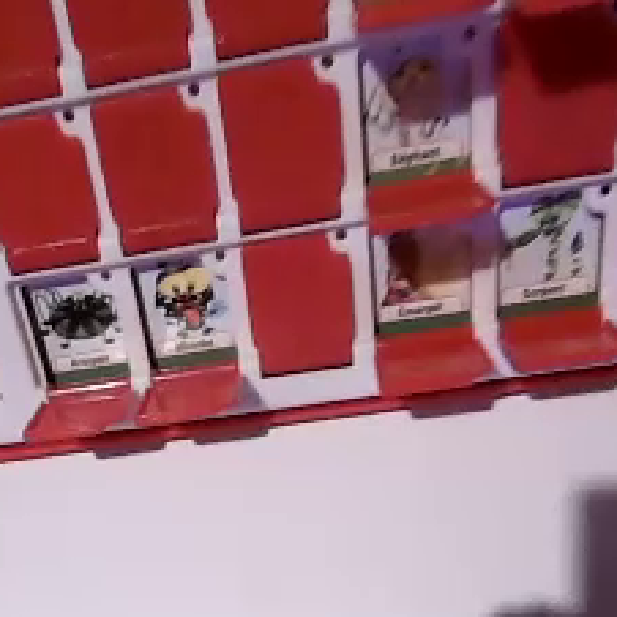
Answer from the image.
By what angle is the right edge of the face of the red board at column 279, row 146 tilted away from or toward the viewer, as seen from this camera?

1 degree away

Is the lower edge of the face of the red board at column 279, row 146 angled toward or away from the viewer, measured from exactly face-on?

away

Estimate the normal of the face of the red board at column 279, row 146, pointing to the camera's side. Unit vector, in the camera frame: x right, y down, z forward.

[0.04, 0.34, -0.94]

